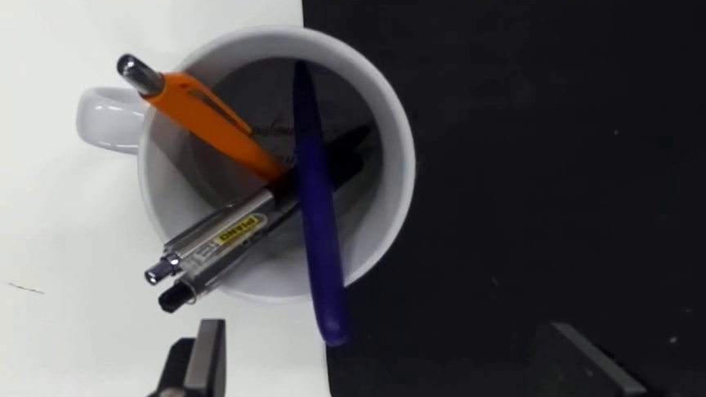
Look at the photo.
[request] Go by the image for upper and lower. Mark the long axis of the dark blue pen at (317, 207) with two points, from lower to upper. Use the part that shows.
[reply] (334, 347) and (300, 61)
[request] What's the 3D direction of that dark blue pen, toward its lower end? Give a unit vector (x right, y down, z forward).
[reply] (0.13, 0.77, -0.63)
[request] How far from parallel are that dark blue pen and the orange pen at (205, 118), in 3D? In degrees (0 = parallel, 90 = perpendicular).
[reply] 75 deg
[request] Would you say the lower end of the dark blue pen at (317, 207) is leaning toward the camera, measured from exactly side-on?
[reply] yep
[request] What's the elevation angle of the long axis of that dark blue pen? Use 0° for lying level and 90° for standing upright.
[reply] 50 deg
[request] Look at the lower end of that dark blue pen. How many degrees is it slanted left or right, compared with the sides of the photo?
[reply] 7 deg right
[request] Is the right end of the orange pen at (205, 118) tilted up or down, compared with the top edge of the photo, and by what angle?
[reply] 37 deg down
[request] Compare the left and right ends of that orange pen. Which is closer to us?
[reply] the left end
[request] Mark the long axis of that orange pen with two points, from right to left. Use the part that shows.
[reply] (282, 176) and (122, 56)
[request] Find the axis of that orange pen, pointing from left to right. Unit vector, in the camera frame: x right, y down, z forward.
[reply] (0.35, 0.31, 0.88)
